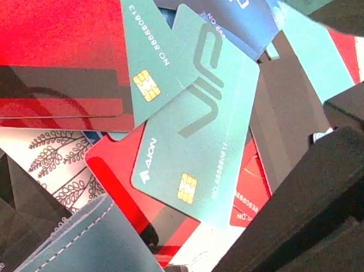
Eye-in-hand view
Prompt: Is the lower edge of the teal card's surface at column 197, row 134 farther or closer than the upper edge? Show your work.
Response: Normal (right, down, forward): [0.71, -0.22, -0.67]
Result: Closer.

